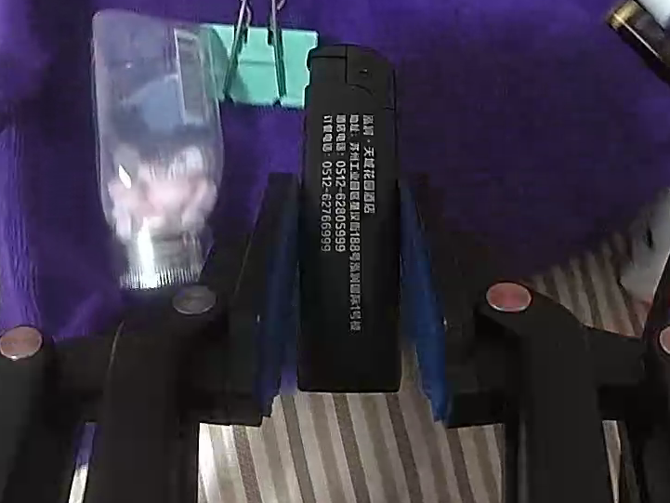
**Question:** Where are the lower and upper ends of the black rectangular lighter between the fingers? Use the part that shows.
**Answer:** (345, 393) and (356, 44)

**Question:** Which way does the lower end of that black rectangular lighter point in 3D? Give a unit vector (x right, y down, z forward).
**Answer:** x=-0.04, y=0.99, z=-0.16

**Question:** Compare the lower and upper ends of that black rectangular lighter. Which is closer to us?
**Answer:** the lower end

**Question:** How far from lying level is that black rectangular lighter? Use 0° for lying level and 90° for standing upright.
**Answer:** 4°

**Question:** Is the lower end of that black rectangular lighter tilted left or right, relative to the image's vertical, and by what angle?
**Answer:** left by 2°

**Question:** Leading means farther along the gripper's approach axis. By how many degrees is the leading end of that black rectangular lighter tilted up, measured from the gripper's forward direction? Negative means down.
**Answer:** 45

